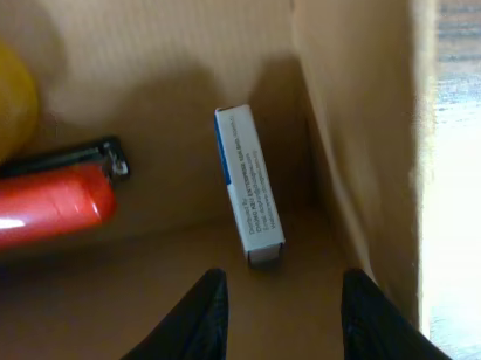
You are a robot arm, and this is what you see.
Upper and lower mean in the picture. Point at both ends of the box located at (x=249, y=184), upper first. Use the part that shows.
(x=229, y=107) and (x=269, y=263)
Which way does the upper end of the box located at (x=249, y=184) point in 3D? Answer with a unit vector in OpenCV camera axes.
x=-0.23, y=-0.91, z=0.35
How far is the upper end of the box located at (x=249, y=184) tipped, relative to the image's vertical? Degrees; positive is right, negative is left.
-14
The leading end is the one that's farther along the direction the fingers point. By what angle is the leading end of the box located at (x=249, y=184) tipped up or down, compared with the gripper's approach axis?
Up by 41°.
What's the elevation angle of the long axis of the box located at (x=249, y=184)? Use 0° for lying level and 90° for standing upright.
45°.
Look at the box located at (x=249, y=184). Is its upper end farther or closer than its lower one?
Farther.
